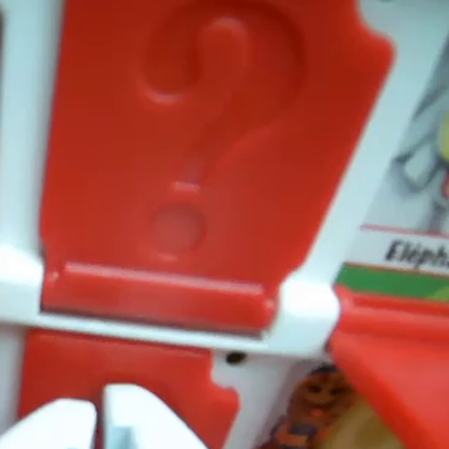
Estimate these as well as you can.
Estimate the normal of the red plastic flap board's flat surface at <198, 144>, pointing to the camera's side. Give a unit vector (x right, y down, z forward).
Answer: x=0.19, y=0.36, z=-0.91
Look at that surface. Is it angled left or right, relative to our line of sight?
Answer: Right.
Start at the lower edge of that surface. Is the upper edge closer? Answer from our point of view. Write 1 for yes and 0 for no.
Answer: 1
